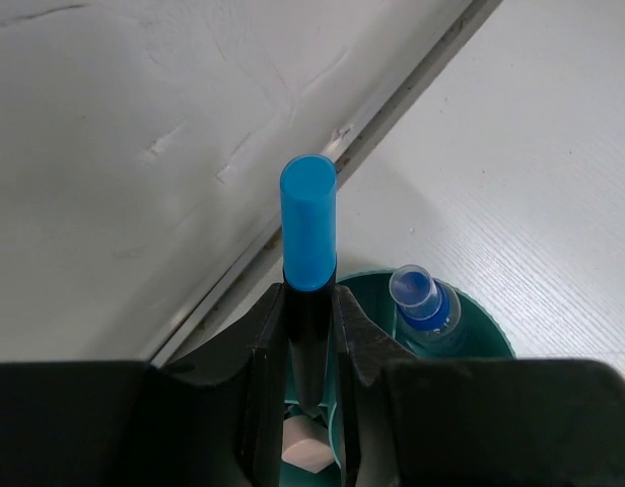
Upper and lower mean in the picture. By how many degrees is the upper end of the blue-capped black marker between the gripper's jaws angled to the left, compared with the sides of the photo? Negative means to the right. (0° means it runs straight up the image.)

1

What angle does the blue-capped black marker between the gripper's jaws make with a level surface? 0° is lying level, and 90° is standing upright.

41°

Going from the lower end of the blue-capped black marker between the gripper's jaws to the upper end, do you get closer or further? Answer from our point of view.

closer

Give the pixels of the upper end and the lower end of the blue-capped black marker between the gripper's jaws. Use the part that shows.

(305, 155) and (310, 409)

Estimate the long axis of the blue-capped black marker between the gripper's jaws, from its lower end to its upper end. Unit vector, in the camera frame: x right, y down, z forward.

[-0.01, -0.76, -0.65]

